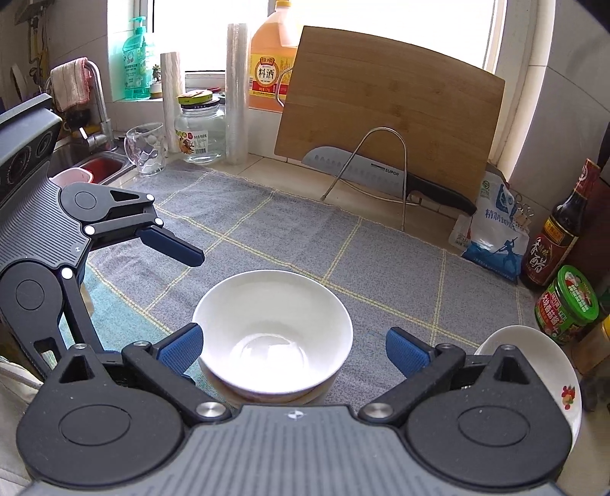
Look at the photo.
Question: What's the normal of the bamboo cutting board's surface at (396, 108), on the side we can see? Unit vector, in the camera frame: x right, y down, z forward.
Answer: x=-0.30, y=0.33, z=-0.90

